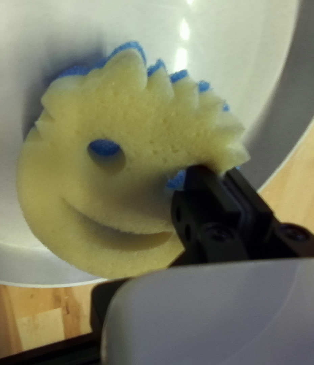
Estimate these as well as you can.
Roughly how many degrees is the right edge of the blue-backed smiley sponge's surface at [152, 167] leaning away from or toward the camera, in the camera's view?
0°
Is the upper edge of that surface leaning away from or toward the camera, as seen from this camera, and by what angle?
25° toward
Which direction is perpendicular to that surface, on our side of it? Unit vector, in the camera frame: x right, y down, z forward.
(0.00, 0.46, -0.89)
